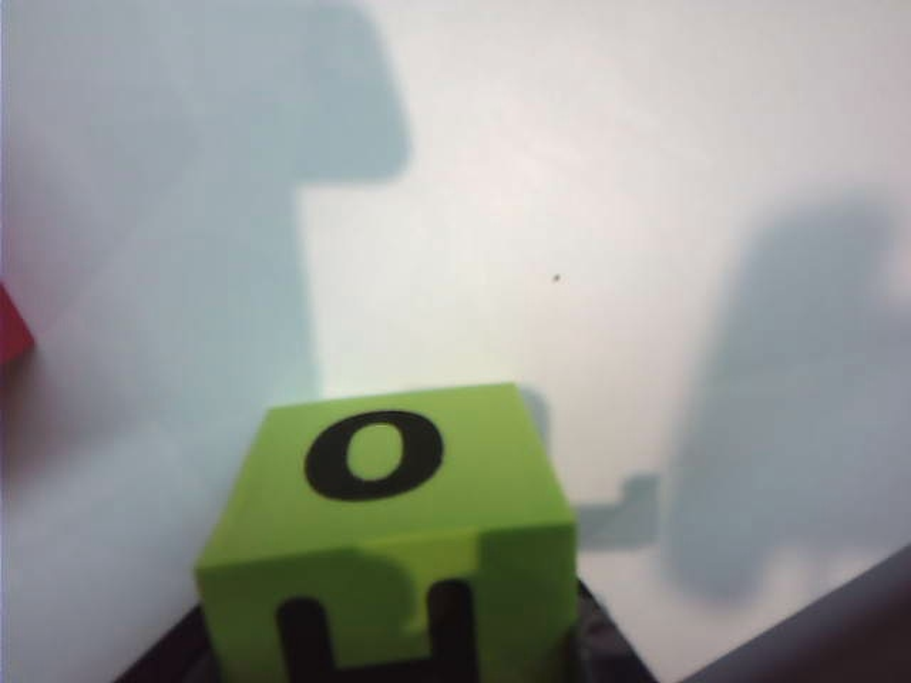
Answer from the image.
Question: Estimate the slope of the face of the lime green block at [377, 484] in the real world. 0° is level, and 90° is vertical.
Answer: 90 deg.

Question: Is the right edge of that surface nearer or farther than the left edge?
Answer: Nearer.

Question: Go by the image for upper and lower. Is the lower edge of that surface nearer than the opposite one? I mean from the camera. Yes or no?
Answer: Yes.

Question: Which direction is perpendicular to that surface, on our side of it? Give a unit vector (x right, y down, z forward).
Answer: [-0.07, -0.95, -0.30]

